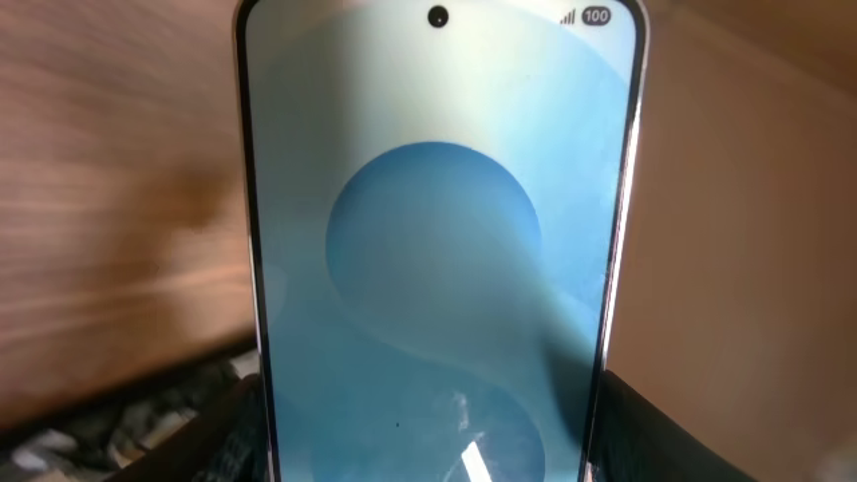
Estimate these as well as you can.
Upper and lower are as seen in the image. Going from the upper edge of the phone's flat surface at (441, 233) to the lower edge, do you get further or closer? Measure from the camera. Further.
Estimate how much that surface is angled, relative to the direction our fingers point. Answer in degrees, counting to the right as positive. 0
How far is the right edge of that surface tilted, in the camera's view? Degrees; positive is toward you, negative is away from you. -1
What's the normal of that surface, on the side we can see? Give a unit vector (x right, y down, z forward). [-0.01, 0.19, -0.98]
